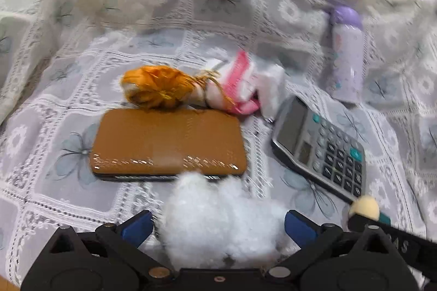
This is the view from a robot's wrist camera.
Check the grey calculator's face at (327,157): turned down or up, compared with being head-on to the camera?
Up

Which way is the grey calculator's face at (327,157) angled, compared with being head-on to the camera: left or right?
Right

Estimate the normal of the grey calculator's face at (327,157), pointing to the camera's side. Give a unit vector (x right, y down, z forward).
(0.20, -0.59, -0.78)

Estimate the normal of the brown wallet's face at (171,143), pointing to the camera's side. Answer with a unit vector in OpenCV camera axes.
(0.19, -0.54, -0.82)

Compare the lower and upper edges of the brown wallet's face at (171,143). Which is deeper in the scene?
The upper edge

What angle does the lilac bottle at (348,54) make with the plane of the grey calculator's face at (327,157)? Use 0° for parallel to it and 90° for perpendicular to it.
56°

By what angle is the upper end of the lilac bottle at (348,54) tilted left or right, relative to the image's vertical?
Right by 1°

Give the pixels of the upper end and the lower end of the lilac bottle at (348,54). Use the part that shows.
(346,6) and (345,102)

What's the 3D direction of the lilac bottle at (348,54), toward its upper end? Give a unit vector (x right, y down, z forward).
(-0.02, -0.93, -0.37)

